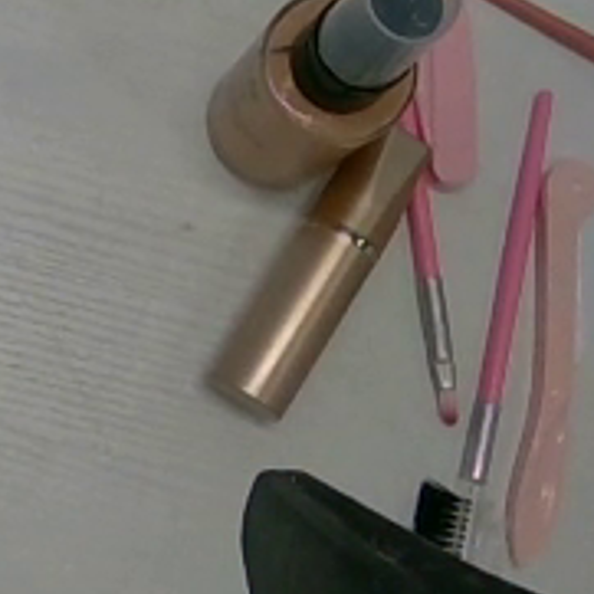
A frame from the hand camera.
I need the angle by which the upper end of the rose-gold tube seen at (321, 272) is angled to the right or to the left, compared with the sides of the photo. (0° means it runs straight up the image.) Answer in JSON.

{"direction": "right", "degrees": 32}

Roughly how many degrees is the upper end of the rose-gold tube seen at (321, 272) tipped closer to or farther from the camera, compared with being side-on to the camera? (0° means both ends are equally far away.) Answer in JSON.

{"direction": "farther", "degrees": 15}

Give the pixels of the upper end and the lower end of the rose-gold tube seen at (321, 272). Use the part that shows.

(407, 134) and (238, 404)

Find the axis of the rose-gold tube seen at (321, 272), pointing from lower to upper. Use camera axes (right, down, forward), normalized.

[0.50, -0.83, 0.23]

